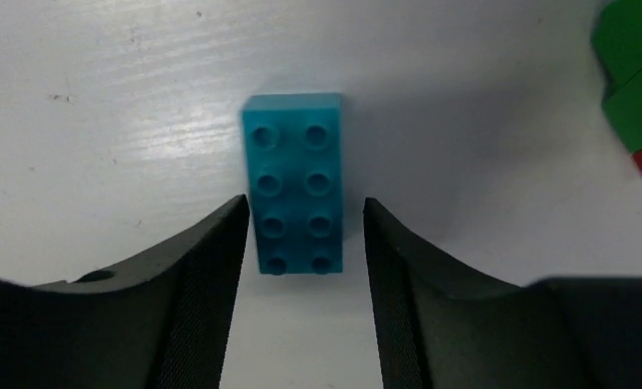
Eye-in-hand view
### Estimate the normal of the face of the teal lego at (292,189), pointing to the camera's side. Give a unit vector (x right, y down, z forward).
(-0.03, 0.45, -0.89)

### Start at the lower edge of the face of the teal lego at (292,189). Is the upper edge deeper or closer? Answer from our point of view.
Closer

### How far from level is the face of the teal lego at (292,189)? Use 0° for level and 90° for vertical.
1°

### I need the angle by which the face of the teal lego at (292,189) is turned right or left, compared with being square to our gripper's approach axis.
2° left

